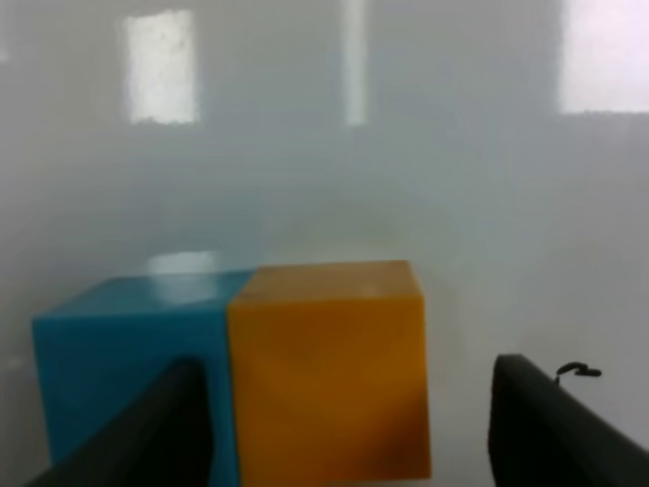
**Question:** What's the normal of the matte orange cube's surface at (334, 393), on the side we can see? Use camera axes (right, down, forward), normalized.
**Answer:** [0.00, 0.13, -0.99]

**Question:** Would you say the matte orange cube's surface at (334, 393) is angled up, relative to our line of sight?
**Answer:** No

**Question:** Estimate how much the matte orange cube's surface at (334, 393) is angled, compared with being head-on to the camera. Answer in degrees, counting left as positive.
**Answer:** -1

